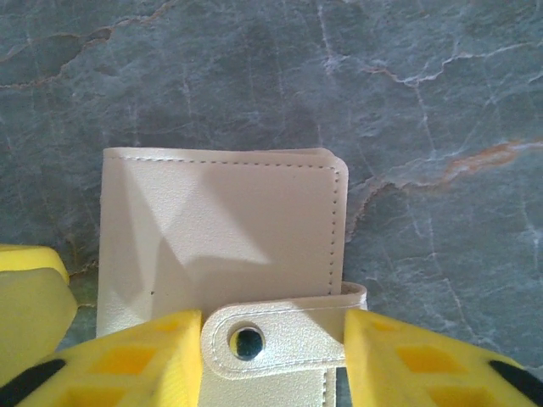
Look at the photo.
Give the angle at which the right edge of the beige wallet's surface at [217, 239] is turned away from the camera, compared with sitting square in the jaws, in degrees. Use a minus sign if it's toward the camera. -7
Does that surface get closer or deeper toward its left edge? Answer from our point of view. deeper
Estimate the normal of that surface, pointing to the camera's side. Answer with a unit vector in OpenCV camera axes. x=-0.14, y=0.05, z=-0.99
